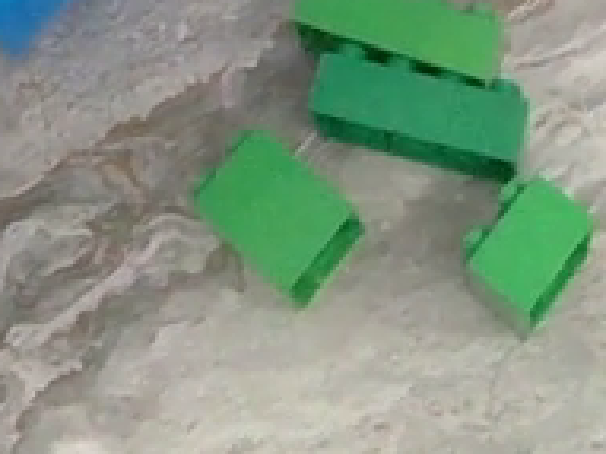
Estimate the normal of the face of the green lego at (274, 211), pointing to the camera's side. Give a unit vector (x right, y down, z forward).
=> (-0.15, -0.18, -0.97)
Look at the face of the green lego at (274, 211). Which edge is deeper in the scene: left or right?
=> Left.
